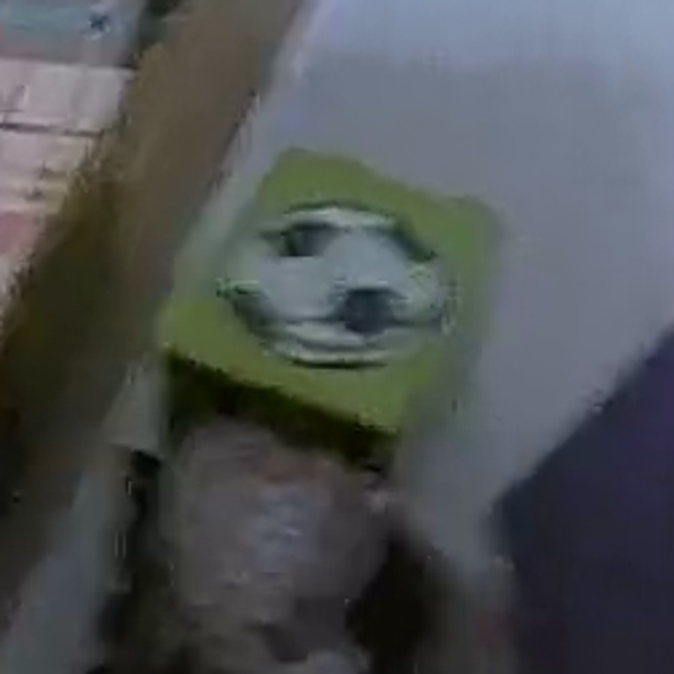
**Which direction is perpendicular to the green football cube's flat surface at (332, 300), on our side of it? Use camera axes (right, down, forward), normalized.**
(0.07, -0.62, -0.78)

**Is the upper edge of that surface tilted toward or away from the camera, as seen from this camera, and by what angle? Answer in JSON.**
{"direction": "away", "degrees": 40}

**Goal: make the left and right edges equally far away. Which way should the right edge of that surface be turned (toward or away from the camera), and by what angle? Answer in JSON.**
{"turn": "toward", "degrees": 5}

